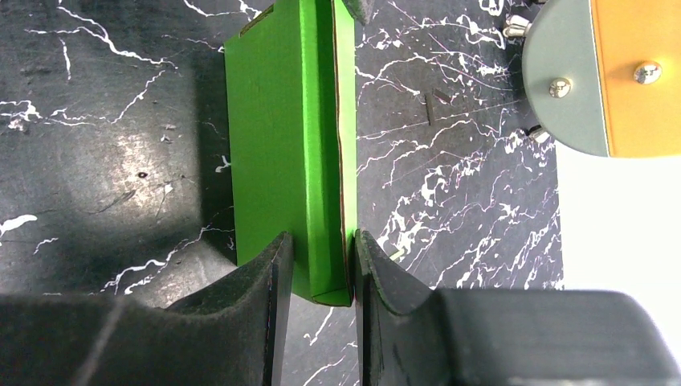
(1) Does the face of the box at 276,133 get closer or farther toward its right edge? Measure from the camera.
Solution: closer
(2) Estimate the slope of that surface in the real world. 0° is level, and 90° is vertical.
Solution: 87°
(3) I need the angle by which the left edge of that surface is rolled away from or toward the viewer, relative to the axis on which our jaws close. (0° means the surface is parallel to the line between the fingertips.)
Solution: away by 51°
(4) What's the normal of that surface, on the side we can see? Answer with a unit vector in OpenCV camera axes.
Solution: x=-0.77, y=0.08, z=-0.63
